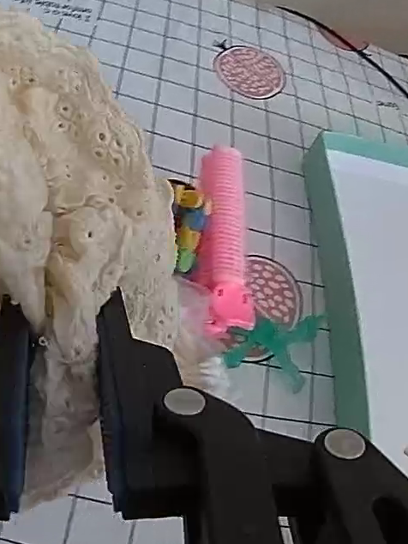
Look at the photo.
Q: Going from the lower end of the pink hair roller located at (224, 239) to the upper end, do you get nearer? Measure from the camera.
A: nope
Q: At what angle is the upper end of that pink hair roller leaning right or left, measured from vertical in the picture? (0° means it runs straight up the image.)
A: left by 2 degrees
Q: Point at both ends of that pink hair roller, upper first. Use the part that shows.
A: (220, 145) and (226, 334)
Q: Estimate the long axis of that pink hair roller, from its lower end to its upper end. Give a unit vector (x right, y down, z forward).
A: [-0.01, -0.93, 0.38]
